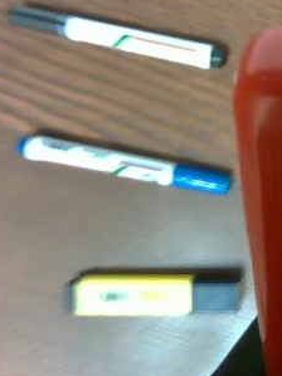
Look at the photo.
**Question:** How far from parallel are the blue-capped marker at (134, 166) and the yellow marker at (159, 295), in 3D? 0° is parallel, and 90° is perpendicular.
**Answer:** 11°.

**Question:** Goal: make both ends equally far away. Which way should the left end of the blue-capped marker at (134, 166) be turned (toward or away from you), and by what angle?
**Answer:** Turn it 21° toward me.

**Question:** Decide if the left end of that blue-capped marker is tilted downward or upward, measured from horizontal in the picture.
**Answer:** Up.

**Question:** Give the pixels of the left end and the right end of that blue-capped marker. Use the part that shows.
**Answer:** (18, 143) and (230, 185)

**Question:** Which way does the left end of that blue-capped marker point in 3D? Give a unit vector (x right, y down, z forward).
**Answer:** (-0.93, -0.20, 0.32)

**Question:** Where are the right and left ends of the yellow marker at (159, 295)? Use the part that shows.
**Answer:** (239, 295) and (69, 295)

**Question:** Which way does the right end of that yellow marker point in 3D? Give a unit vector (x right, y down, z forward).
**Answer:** (0.93, 0.02, -0.36)

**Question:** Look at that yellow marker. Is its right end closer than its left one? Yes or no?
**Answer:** Yes.

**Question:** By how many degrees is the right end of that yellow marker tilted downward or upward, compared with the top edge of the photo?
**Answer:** 0°.

